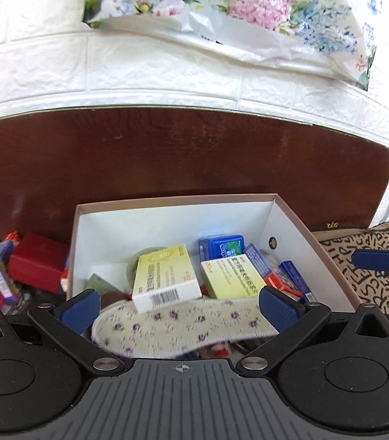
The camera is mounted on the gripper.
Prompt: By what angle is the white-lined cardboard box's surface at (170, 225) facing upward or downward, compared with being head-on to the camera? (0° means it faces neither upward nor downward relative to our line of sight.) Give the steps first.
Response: Normal (right, down, forward): [0.30, 0.53, -0.79]
Result: down by 34 degrees

